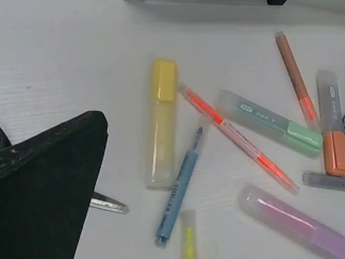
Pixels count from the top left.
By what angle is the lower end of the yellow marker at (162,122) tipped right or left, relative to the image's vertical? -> left by 3 degrees
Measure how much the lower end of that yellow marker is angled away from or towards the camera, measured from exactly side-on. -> towards by 14 degrees
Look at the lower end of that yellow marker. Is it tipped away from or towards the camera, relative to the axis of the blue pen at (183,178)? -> away
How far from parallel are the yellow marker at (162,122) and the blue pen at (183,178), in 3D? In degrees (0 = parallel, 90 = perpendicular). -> 23 degrees
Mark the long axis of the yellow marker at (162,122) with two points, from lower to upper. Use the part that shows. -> (159,188) and (165,59)
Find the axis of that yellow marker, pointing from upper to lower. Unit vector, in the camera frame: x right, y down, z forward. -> [-0.03, 0.98, -0.22]
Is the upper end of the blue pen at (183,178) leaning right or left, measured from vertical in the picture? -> right
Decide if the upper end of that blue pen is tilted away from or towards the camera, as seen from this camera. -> away
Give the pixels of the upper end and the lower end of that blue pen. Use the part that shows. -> (205,118) and (159,244)
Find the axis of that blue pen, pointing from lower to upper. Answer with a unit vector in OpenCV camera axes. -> [0.33, -0.84, 0.42]
